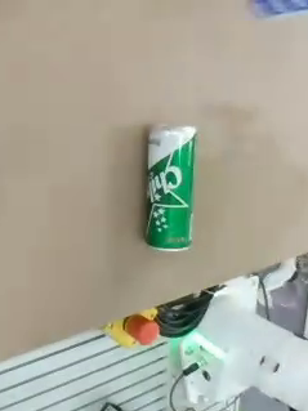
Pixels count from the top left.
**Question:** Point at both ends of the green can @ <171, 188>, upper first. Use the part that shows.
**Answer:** <175, 125> and <166, 250>

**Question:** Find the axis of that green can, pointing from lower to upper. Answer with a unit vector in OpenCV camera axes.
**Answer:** x=0.07, y=-0.97, z=-0.21

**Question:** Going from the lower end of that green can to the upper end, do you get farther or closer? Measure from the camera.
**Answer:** closer

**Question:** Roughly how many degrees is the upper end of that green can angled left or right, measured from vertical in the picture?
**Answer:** 4 deg right

